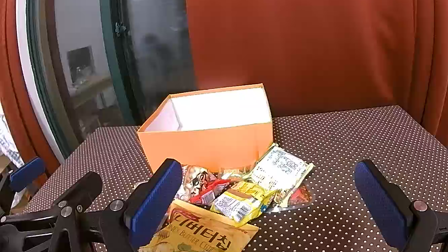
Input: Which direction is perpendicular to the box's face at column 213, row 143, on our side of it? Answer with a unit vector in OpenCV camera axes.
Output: (-0.12, 0.51, -0.85)
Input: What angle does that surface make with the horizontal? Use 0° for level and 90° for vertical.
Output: 88°
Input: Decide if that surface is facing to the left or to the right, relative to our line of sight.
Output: Left
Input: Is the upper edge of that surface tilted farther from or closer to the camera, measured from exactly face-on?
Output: Closer
